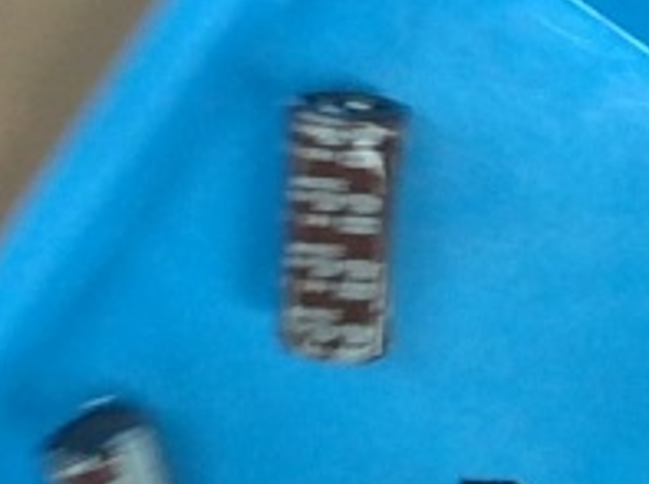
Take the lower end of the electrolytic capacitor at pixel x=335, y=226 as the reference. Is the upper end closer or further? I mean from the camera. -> Closer.
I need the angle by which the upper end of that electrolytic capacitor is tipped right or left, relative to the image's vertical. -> Right by 1 degree.
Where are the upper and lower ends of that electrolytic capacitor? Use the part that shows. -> x=338, y=92 and x=332, y=362
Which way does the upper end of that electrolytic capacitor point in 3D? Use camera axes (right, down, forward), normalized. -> [0.02, -0.95, -0.30]
